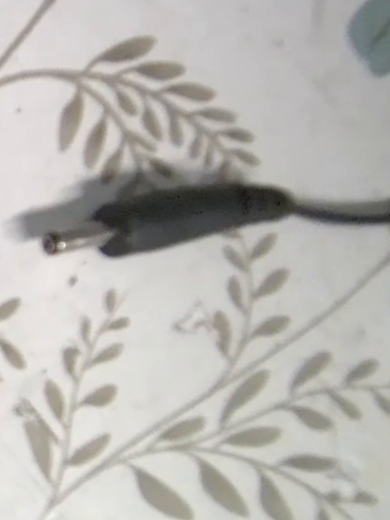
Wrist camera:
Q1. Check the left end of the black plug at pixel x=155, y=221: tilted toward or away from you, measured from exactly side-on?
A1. toward

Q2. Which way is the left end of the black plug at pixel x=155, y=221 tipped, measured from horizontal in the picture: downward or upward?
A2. down

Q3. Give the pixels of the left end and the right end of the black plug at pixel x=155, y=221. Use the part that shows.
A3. x=42, y=242 and x=292, y=194

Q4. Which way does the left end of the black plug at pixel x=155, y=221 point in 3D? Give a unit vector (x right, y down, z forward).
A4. x=-0.78, y=0.14, z=-0.61

